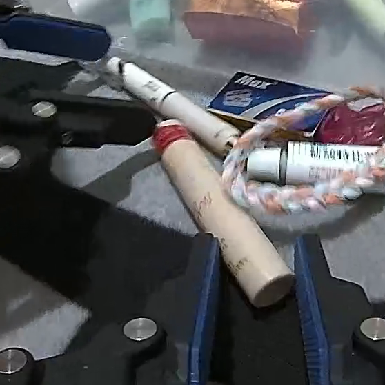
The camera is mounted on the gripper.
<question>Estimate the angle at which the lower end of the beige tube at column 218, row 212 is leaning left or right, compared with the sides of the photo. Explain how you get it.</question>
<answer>Ends: lower column 279, row 300; upper column 159, row 122
Result: 34 deg right</answer>
